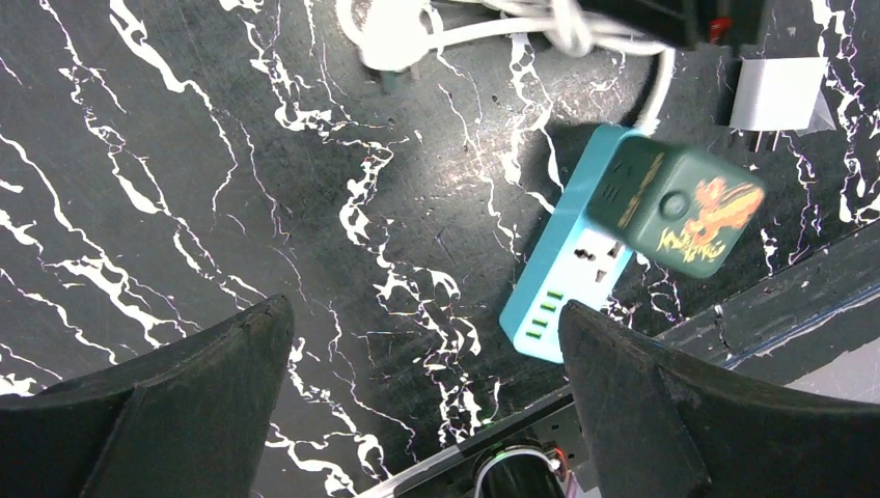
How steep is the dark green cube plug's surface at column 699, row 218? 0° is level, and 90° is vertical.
6 degrees

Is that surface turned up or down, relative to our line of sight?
Down

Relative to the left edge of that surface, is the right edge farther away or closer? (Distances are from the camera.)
Farther away

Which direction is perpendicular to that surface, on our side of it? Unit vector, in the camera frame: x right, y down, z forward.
(0.08, 0.33, -0.94)

